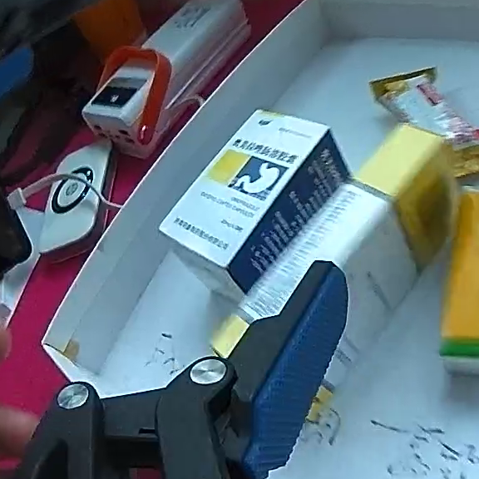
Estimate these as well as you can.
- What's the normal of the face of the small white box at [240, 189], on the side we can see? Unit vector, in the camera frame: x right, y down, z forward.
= (-0.47, -0.54, -0.69)
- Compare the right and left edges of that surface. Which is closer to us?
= Right
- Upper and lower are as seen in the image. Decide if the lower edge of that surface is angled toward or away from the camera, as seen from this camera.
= Toward
